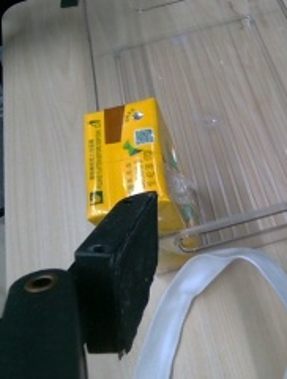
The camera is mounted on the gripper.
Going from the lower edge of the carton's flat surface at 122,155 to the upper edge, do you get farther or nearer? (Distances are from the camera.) farther
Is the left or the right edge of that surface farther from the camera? left
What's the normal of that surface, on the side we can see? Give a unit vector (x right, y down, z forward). [-0.31, -0.44, -0.84]
